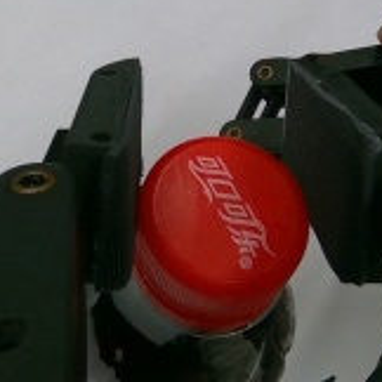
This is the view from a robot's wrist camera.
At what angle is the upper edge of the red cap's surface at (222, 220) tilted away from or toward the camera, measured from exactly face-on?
away by 20°

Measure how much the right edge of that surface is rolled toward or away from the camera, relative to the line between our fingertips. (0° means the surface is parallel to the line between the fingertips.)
away by 4°

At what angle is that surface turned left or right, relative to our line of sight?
right by 9°

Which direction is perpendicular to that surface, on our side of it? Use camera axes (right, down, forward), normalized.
(0.09, -0.39, -0.92)

